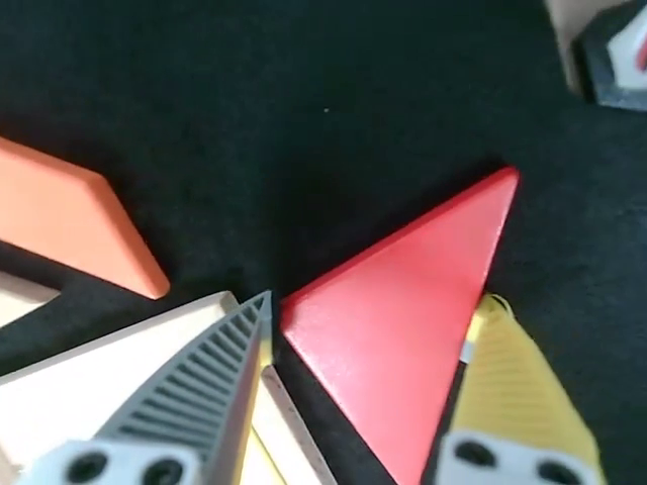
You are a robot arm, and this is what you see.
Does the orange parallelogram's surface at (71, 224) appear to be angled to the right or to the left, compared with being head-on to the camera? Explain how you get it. Normal (right, down, forward): (-0.16, 0.39, -0.91)
Result: to the left
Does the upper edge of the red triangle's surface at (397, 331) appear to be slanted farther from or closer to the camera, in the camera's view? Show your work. Normal (right, down, forward): (-0.11, 0.38, -0.92)
Result: closer to the camera
